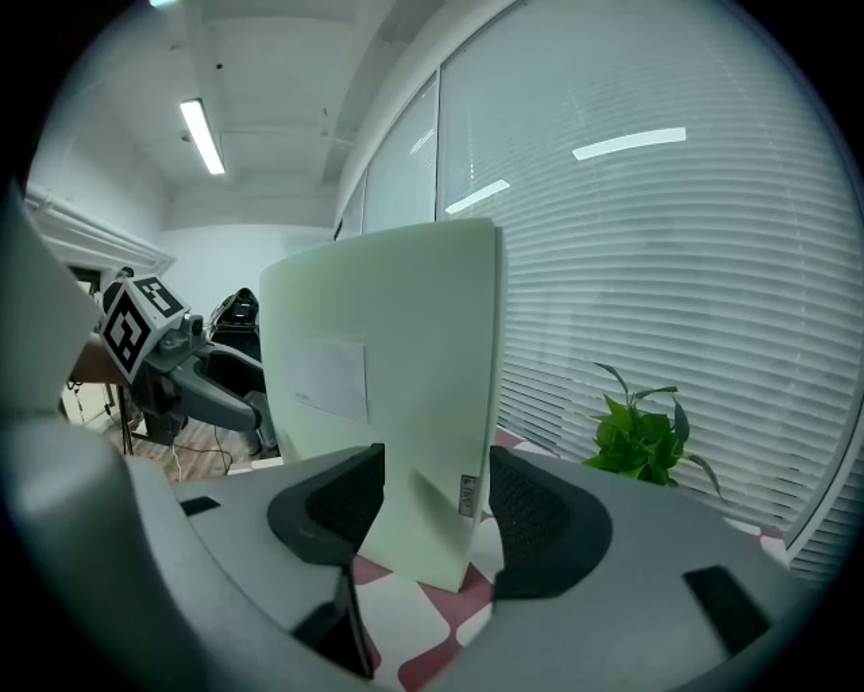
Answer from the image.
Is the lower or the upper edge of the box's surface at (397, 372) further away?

The lower edge

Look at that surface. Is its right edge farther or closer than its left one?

Closer

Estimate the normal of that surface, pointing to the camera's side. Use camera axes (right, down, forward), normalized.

(-0.37, 0.11, -0.92)

